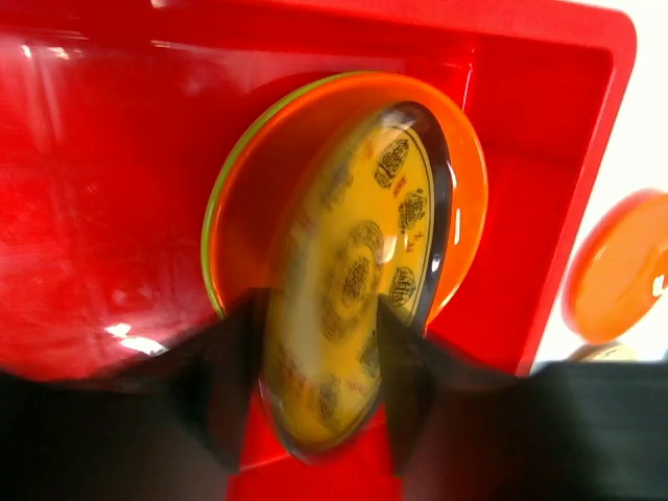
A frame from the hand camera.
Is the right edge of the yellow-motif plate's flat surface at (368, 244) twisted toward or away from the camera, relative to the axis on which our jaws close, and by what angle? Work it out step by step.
Normal (right, down, forward): [0.74, 0.17, -0.65]
Line between the fingertips: [1.00, 0.01, -0.01]
Result: away from the camera by 48 degrees
